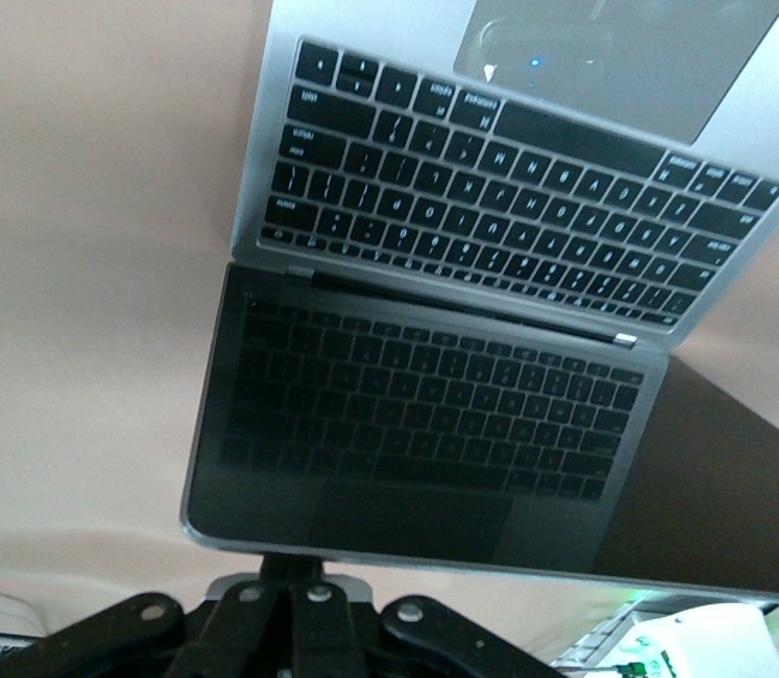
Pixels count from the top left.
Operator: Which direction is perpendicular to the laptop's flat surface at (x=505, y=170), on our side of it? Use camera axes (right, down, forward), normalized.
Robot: [0.15, 0.61, -0.77]
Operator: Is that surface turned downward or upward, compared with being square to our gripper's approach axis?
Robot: downward
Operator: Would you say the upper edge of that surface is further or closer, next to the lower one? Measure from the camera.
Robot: closer
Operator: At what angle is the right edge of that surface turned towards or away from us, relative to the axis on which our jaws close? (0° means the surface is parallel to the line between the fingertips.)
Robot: 3 deg away from us
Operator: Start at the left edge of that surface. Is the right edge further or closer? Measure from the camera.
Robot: further
